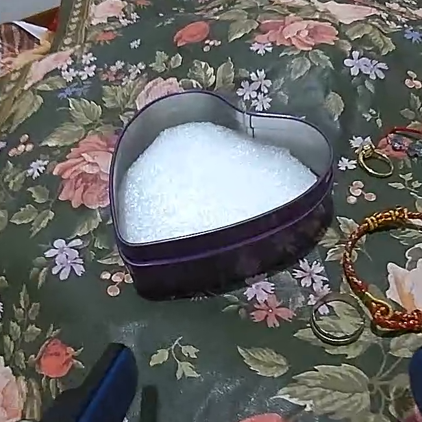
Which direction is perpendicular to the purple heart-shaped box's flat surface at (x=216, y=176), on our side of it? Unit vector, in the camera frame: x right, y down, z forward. x=-0.12, y=-0.66, z=-0.74
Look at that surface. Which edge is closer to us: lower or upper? The lower edge.
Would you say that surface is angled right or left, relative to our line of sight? Left.
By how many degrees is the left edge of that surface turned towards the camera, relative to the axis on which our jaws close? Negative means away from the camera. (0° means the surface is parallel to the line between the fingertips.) 0
